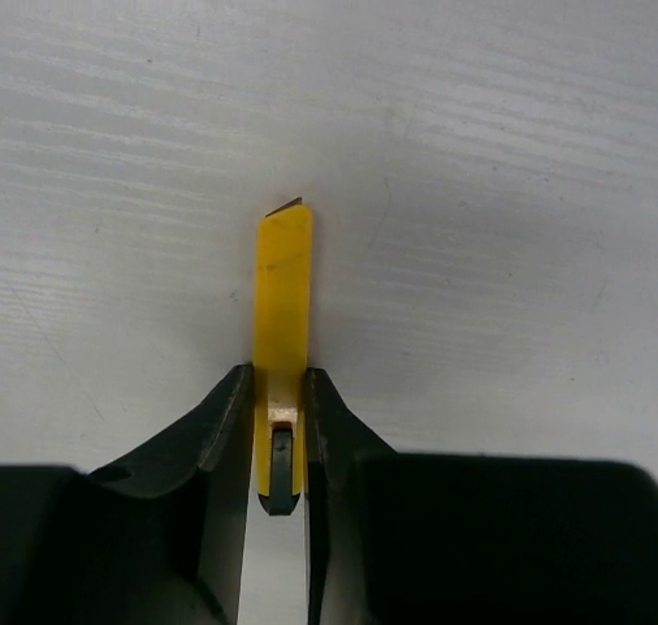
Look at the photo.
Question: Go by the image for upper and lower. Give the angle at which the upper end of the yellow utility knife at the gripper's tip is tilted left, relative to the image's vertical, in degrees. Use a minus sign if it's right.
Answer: -2

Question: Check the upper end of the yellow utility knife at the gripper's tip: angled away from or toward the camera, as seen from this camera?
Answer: Toward.

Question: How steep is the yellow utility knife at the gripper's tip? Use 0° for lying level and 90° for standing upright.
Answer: 4°.

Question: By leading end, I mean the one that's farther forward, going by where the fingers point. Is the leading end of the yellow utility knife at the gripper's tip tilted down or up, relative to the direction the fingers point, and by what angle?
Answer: 61° up.

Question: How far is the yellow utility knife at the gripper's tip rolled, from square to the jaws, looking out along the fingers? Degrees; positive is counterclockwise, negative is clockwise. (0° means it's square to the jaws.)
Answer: -3

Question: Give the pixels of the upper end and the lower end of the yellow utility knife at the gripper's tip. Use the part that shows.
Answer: [286, 198] and [275, 515]

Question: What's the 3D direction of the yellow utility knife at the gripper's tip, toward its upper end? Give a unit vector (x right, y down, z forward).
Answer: (0.06, -0.94, -0.35)

